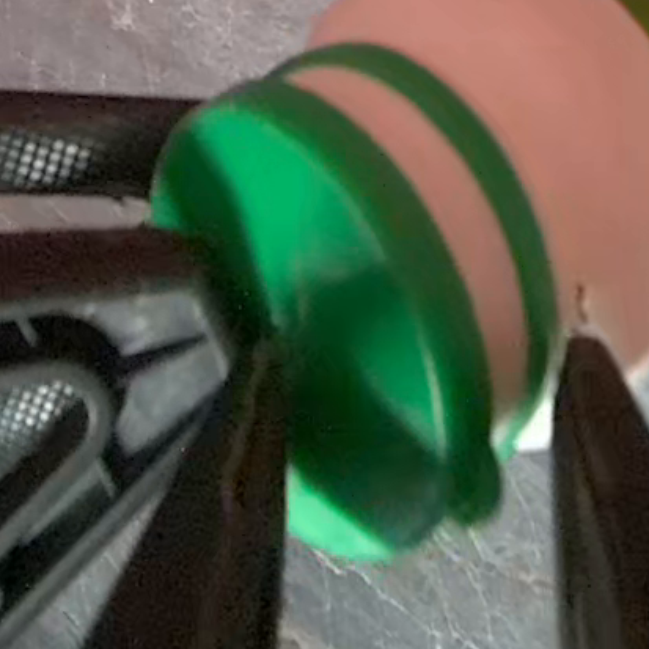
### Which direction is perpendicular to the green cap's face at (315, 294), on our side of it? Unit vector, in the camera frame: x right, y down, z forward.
(-0.68, 0.35, -0.64)

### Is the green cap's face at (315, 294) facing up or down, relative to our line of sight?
down

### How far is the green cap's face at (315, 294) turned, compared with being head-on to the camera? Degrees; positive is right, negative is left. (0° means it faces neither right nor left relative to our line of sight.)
-47

